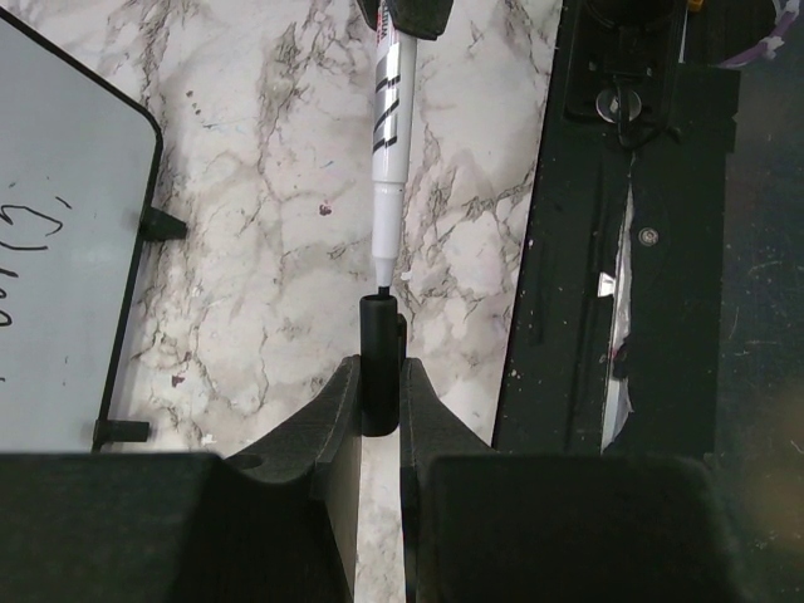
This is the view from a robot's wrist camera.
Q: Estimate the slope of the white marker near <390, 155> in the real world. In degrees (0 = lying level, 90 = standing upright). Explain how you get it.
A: Ends: upper <399, 1>; lower <383, 288>
Axis, lower to upper (right, down, forward): (0.07, -0.95, -0.31)
Up: (-0.11, -0.27, -0.96)
Result: 33 degrees
